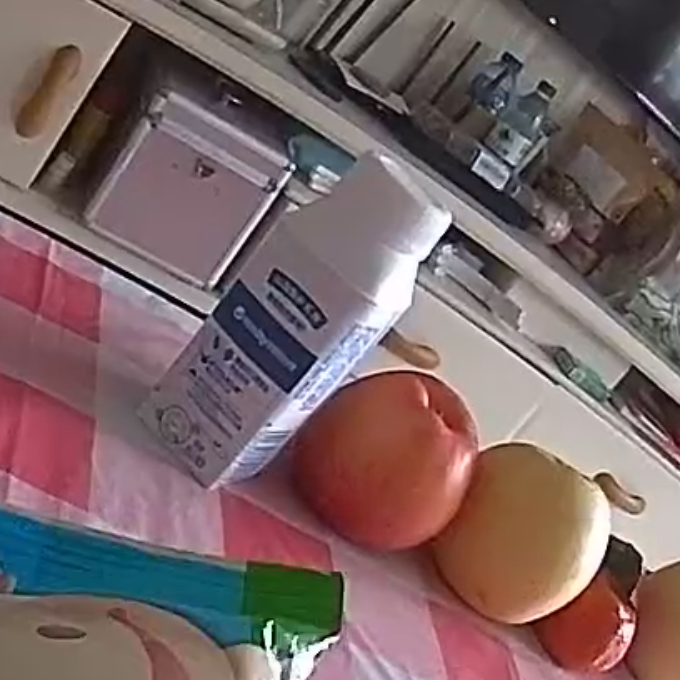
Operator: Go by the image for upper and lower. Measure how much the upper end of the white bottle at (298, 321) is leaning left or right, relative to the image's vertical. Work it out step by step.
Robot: Ends: upper (414, 178); lower (180, 463)
Result: 39 deg right.
